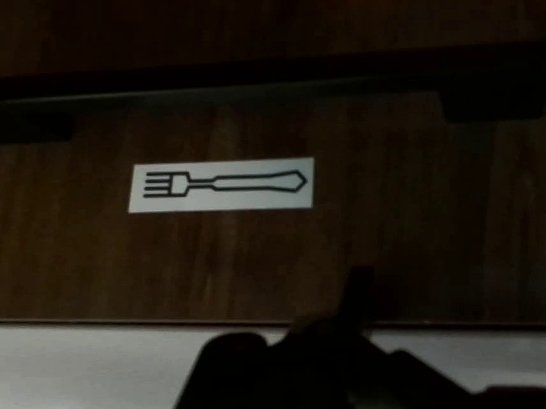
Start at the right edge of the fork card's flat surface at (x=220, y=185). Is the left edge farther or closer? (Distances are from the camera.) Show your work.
Normal (right, down, forward): [-0.40, -0.21, -0.89]
Result: Farther.
